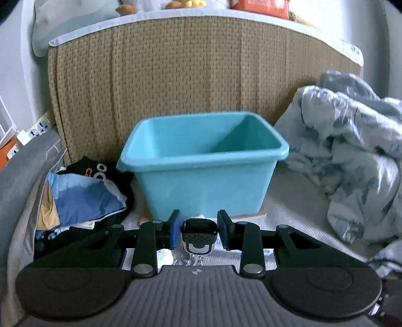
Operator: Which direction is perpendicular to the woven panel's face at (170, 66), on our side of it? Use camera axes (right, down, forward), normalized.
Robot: (0.20, 0.42, -0.88)
